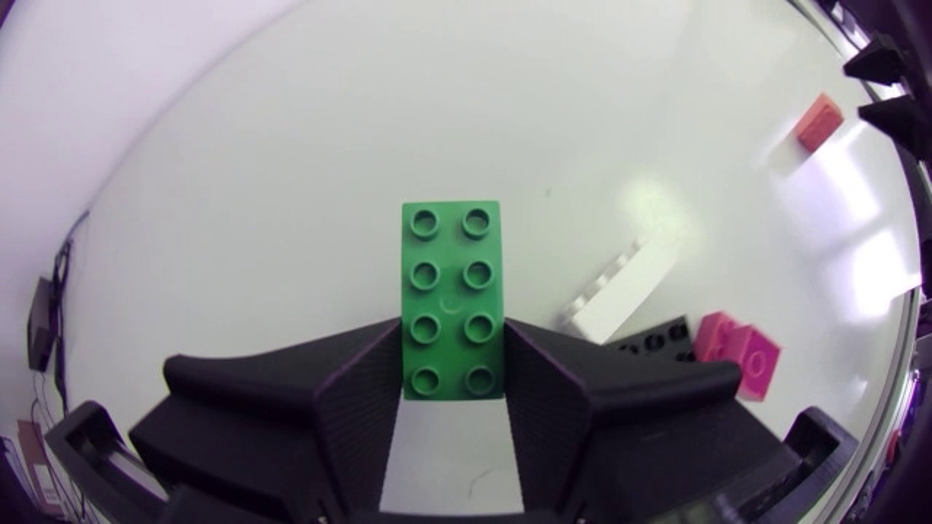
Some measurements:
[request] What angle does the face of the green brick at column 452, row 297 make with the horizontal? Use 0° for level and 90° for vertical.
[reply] 14 degrees
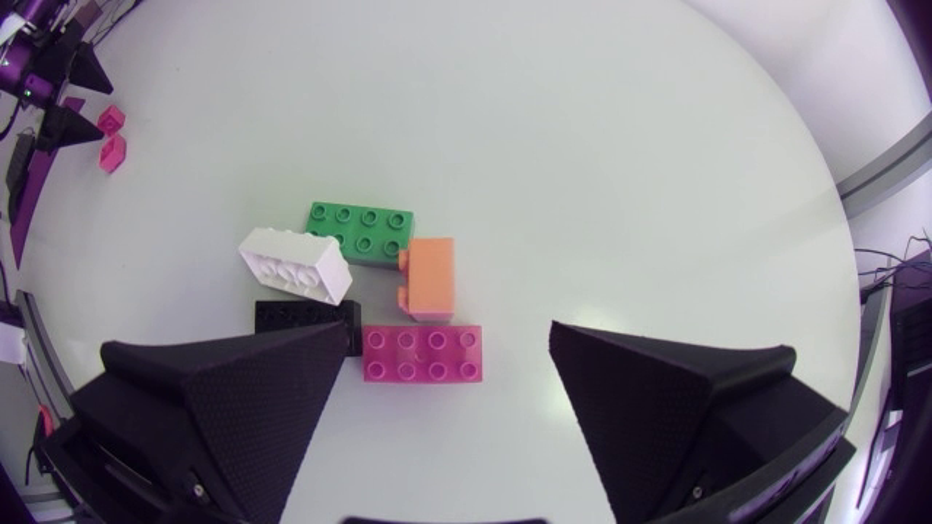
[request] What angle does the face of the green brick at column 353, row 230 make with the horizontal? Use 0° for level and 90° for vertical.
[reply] 1 degree
